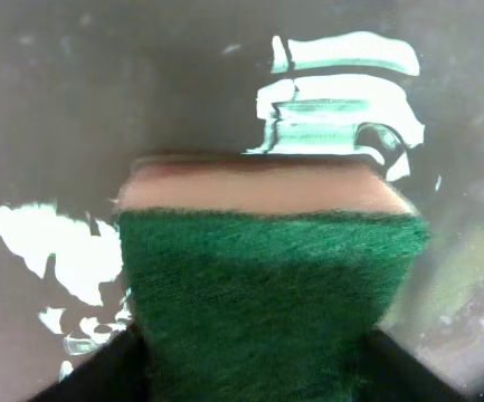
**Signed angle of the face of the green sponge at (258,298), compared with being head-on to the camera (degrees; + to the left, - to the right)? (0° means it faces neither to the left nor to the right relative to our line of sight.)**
-5

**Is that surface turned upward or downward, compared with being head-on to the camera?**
Down.

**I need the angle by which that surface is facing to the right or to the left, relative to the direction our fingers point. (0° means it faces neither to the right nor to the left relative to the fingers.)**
Right by 4 deg.

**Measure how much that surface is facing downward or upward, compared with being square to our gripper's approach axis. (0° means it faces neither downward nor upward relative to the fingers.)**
Up by 3 deg.

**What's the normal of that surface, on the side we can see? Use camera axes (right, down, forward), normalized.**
[0.03, 0.39, -0.92]

